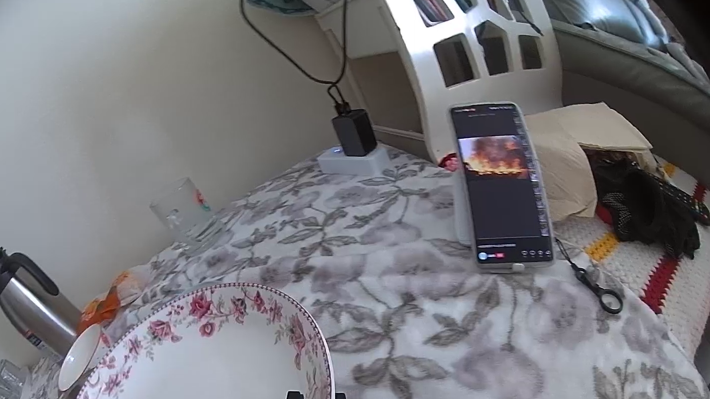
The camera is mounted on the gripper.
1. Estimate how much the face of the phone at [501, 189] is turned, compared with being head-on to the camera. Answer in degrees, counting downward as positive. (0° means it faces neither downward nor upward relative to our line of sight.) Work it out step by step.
Normal (right, down, forward): (-0.35, -0.30, -0.88)
Result: -21
